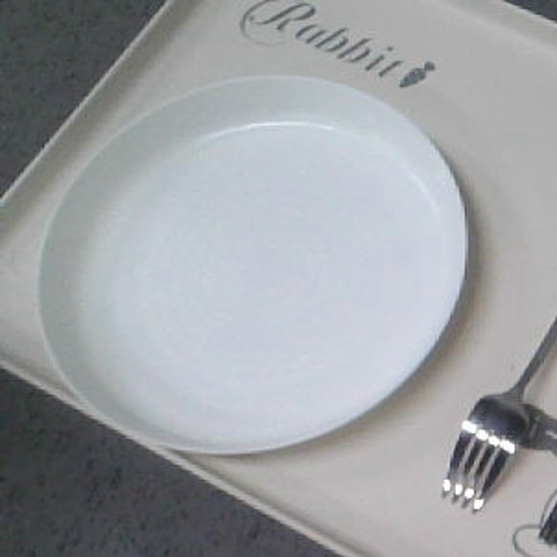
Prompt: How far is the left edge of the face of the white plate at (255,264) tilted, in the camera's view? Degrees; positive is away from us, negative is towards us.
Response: 23

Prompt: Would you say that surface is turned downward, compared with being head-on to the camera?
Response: No

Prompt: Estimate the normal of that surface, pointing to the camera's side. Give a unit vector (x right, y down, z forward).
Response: [-0.33, -0.45, -0.83]

